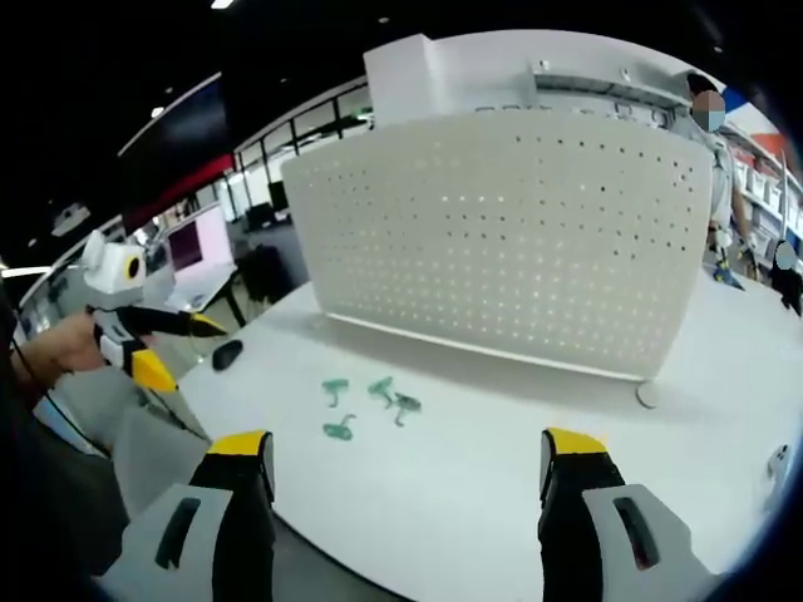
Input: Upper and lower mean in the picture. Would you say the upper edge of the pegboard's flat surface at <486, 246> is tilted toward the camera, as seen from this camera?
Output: Yes
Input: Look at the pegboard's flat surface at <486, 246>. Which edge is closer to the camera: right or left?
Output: The right edge
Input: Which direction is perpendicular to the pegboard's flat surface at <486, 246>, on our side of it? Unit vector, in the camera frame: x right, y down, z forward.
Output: [-0.50, 0.50, -0.71]
